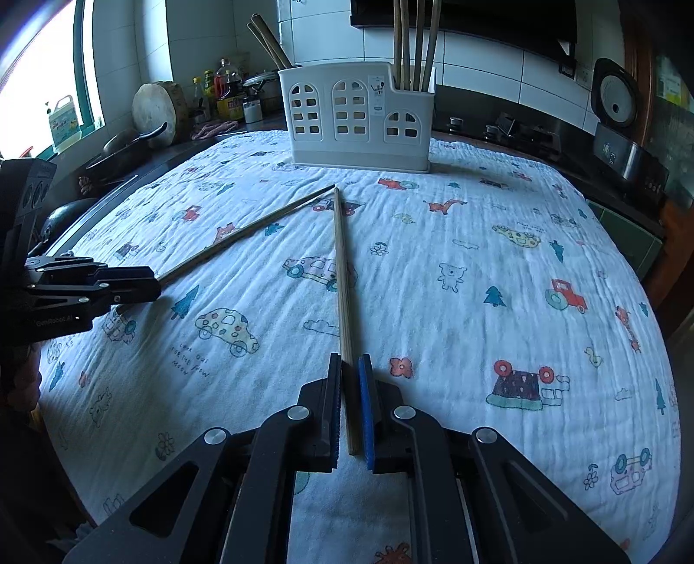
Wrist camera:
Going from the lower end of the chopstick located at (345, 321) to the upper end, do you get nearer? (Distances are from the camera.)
No
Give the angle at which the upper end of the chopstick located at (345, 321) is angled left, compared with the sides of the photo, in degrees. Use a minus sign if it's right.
4
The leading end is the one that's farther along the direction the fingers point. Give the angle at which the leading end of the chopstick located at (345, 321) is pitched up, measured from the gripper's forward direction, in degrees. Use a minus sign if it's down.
33
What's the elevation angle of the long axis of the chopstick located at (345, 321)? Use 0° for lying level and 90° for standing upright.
1 degree
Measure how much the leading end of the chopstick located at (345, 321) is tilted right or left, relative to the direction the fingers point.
Left by 4 degrees
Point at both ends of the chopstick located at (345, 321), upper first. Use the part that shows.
(335, 187) and (356, 455)
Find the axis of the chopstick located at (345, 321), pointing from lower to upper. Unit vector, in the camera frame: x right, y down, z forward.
x=-0.06, y=-0.70, z=0.71
